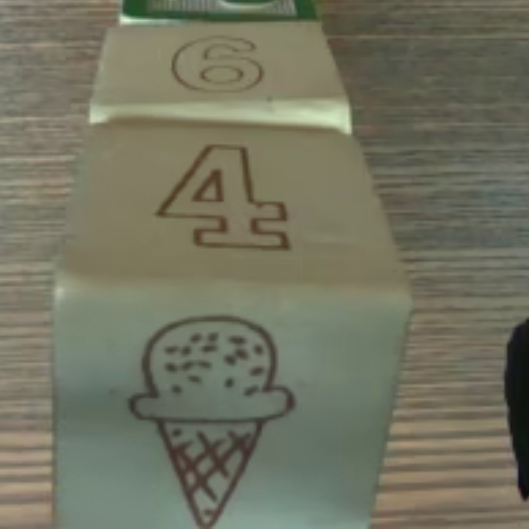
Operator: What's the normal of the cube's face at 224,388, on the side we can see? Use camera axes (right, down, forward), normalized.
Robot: x=0.06, y=0.57, z=-0.82
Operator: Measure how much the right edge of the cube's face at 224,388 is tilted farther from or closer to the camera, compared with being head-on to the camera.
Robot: 2 degrees farther from the camera
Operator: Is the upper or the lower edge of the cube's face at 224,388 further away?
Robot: the lower edge
